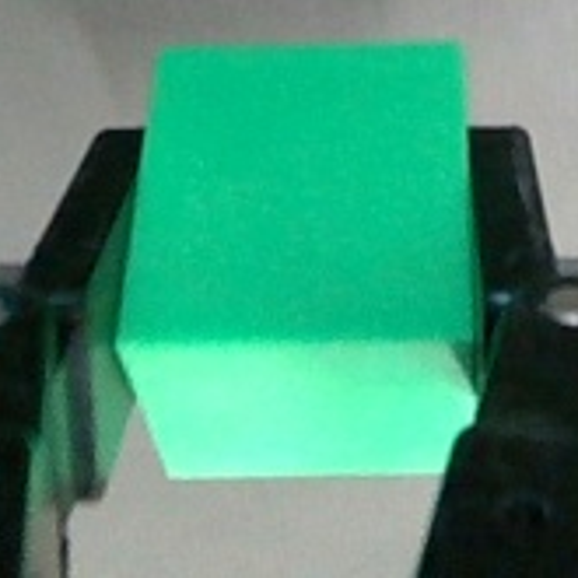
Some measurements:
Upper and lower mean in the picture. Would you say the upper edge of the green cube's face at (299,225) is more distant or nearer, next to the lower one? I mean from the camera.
more distant

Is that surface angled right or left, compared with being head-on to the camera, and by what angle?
left by 4 degrees

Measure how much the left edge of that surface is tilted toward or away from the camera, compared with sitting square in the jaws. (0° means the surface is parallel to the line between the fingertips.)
toward by 1 degree

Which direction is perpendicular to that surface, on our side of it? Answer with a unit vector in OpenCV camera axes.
[-0.06, -0.45, -0.89]

